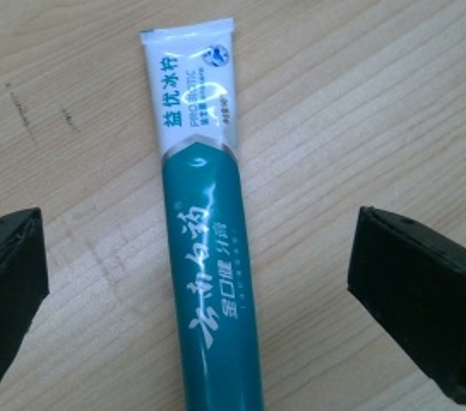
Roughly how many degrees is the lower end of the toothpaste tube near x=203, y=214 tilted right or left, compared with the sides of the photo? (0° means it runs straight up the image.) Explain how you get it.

Ends: lower x=226, y=410; upper x=180, y=25
Result: Right by 7 deg.

